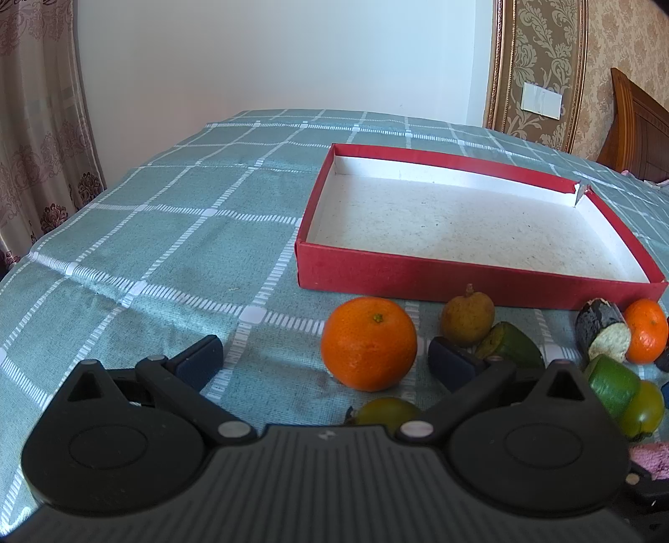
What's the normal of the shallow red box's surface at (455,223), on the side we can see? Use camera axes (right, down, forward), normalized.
x=0.03, y=-0.75, z=-0.67
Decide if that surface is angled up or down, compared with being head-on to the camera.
Up
